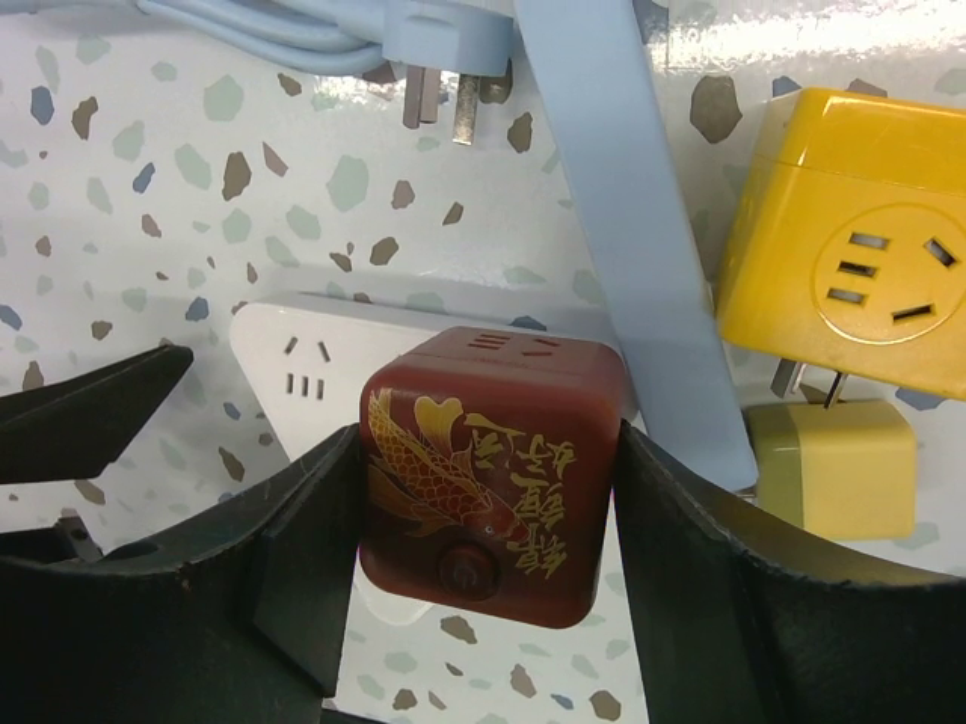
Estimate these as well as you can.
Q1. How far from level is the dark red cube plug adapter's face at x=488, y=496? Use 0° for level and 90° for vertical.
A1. 8 deg

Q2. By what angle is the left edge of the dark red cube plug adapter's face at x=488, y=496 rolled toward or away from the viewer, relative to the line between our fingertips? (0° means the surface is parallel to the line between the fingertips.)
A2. away by 13 deg

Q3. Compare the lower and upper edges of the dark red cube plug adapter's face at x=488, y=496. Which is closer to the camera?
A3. upper

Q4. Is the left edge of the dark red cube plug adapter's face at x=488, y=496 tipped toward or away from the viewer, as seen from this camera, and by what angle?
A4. away by 15 deg

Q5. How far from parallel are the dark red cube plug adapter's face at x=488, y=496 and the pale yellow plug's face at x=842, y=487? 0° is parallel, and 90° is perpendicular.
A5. 6 deg

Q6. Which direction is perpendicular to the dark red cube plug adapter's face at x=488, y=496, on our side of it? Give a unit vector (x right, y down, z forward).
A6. (-0.24, 0.24, -0.94)

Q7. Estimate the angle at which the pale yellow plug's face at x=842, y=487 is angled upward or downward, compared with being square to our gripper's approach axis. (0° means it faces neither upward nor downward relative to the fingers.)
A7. up by 30 deg

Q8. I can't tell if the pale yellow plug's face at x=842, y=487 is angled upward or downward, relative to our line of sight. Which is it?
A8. down

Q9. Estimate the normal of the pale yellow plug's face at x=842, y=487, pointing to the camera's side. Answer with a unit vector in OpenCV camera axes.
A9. (-0.31, 0.31, -0.90)

